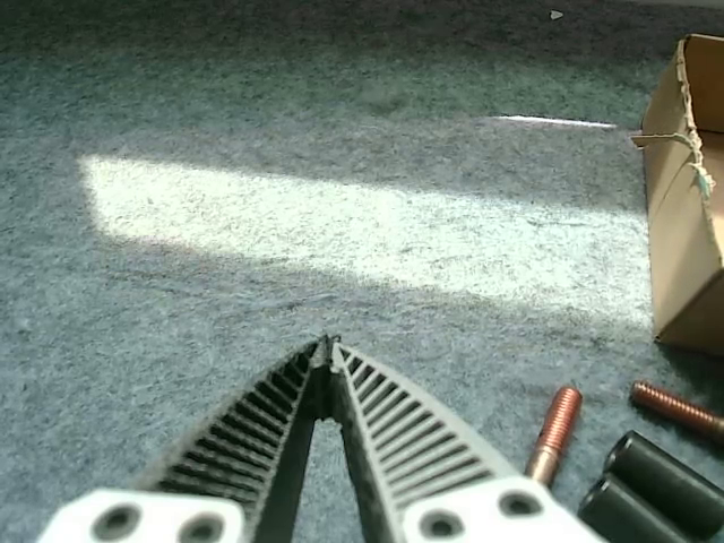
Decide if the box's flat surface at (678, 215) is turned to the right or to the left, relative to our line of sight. left
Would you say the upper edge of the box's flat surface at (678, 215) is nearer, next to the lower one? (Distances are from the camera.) no
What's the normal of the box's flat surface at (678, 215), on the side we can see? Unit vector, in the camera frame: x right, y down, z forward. x=-0.96, y=-0.18, z=0.19
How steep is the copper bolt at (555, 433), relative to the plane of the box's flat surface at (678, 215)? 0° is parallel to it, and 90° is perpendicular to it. 17 deg
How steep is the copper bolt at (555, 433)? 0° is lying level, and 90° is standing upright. 5 deg
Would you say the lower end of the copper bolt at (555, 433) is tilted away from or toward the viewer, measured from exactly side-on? toward
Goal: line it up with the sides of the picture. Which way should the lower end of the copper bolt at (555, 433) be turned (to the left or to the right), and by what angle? turn it right by 21 deg
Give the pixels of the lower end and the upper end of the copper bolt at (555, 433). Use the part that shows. (537, 480) and (573, 388)
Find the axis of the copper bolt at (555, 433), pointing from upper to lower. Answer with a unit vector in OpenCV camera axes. x=-0.53, y=0.63, z=-0.57
